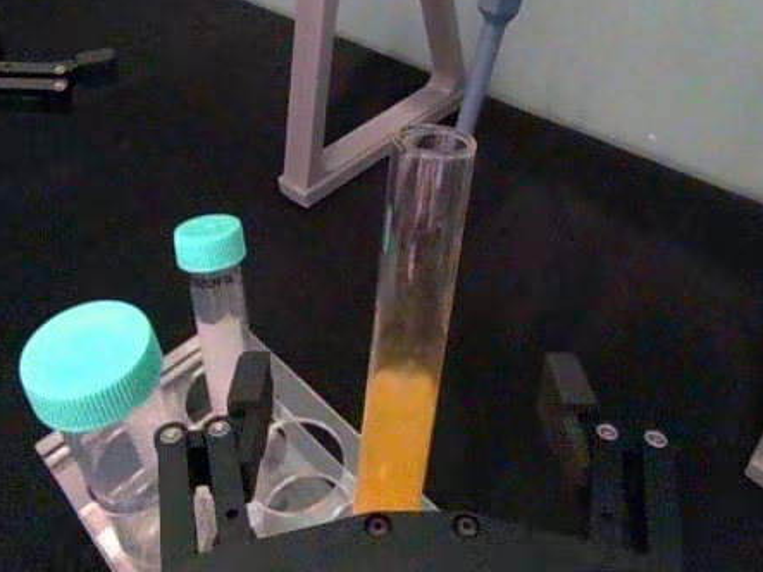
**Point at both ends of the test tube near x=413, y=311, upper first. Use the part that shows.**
x=438, y=125 and x=385, y=518

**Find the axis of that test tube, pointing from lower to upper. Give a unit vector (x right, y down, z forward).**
[0.09, -0.81, -0.58]

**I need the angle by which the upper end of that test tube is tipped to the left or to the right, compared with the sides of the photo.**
Right by 8 degrees

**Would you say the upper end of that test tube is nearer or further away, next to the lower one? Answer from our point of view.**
Nearer

